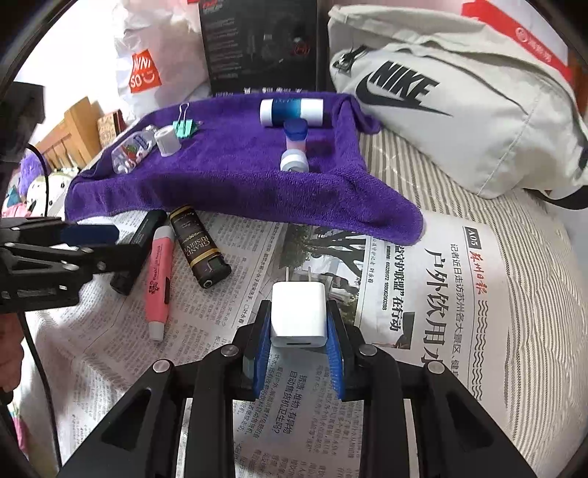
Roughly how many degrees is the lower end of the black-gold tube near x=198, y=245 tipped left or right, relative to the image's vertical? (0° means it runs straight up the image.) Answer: 27° right
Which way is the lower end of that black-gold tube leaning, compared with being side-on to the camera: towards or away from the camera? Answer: Towards
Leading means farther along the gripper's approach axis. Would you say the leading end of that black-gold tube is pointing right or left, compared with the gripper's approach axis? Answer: Left
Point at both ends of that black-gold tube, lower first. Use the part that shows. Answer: x=217, y=282 and x=180, y=207
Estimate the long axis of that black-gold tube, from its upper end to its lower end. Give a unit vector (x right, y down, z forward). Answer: [0.59, 0.64, -0.50]
